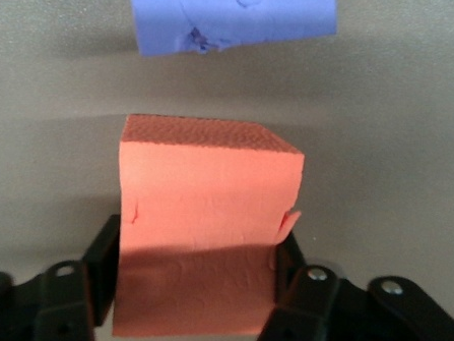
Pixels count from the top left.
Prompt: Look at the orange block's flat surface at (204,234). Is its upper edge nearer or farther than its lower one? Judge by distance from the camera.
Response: Nearer.

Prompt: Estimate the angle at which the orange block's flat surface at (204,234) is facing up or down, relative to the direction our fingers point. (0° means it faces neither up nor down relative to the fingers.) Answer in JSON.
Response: {"direction": "down", "degrees": 6}

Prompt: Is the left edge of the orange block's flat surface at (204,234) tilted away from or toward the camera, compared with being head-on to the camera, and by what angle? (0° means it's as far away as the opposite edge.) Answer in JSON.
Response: {"direction": "toward", "degrees": 7}

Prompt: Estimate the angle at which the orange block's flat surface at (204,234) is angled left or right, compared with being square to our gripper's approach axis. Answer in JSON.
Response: {"direction": "right", "degrees": 8}

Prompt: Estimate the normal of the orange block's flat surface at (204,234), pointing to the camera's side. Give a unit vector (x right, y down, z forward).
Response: (0.15, 0.36, -0.92)

